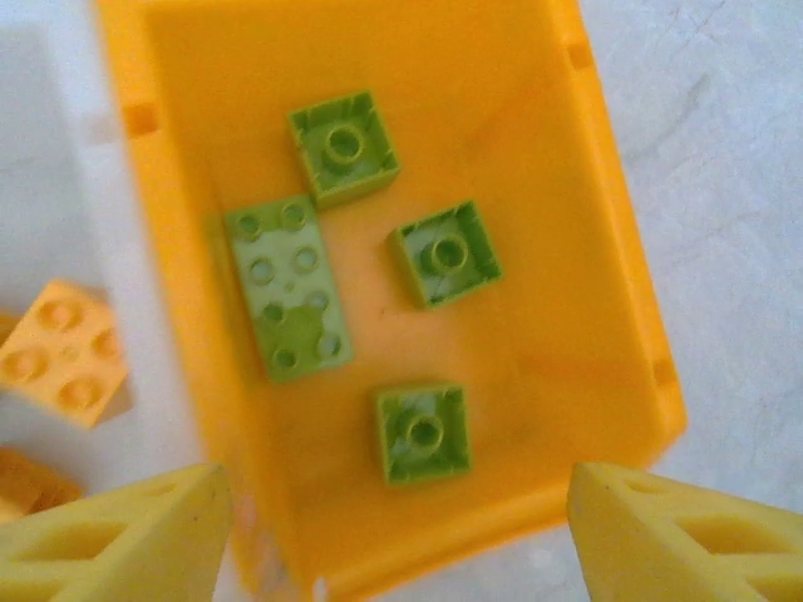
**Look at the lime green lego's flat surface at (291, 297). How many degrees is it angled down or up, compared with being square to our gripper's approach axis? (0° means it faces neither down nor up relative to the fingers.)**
28 degrees up.

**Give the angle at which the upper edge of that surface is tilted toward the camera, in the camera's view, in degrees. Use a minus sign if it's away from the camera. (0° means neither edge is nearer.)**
-2

